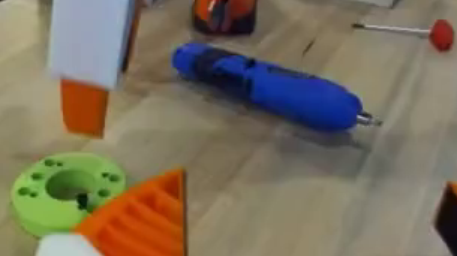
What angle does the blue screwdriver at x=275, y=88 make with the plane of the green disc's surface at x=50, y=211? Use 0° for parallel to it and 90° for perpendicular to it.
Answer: 1 degree
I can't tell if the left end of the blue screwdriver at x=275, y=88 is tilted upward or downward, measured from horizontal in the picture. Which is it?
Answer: Upward
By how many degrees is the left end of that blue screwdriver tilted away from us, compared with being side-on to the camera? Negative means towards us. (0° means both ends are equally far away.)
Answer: 24
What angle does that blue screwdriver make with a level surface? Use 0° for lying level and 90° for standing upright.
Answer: 1 degree
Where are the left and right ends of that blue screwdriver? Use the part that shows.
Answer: x=173, y=53 and x=380, y=125
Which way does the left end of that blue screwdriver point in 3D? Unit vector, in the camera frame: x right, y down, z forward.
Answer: [-0.83, -0.34, 0.44]
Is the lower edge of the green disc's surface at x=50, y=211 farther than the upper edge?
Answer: No
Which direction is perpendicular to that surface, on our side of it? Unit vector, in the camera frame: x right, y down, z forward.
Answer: [0.06, -0.83, -0.56]
